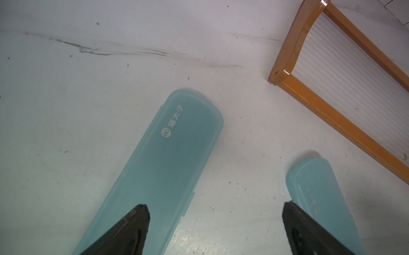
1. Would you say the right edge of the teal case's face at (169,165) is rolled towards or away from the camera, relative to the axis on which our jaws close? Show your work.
Normal (right, down, forward): (0.22, -0.12, -0.97)
Line between the fingertips: (1.00, 0.00, -0.04)
Result: Away.
